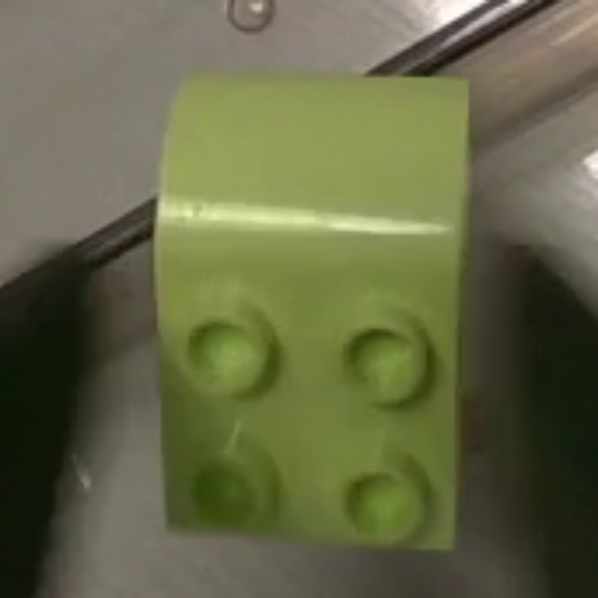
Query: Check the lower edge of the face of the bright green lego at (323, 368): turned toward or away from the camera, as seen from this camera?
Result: away from the camera
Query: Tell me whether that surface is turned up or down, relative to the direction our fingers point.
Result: up
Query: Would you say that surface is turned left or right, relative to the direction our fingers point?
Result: left
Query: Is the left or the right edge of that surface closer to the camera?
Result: the right edge
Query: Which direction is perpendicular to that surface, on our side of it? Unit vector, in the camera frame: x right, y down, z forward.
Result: (-0.18, 0.36, -0.91)
